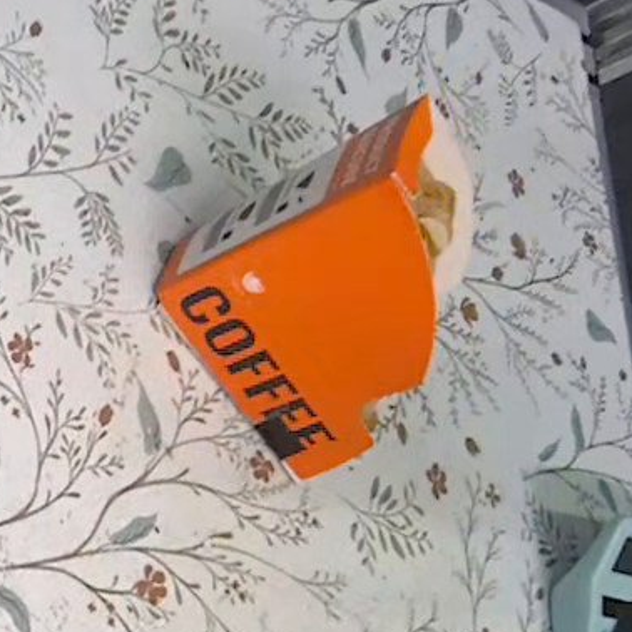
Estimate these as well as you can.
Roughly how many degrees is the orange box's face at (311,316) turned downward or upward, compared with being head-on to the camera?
38 degrees down.
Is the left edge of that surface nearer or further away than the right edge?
Further away.
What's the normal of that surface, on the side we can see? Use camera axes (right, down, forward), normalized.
x=-0.27, y=0.59, z=-0.76
